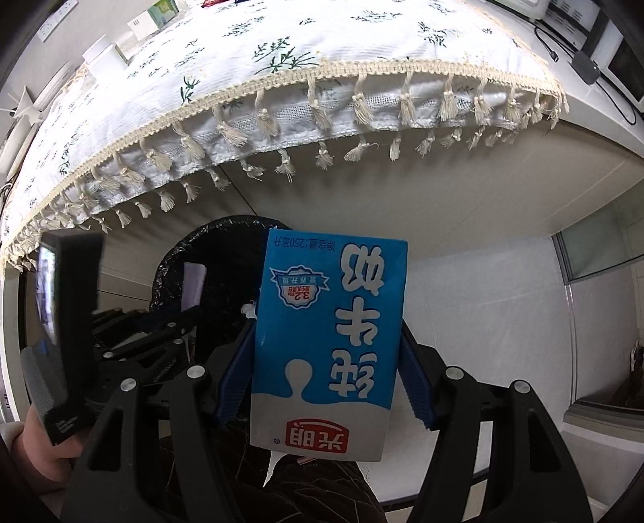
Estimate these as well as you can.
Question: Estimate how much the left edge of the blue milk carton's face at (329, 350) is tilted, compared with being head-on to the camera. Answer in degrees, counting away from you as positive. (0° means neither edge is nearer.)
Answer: 2

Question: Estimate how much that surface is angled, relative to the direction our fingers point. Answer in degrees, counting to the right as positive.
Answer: -3

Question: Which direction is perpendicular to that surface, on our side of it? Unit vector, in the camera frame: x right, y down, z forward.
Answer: [-0.06, -0.19, -0.98]

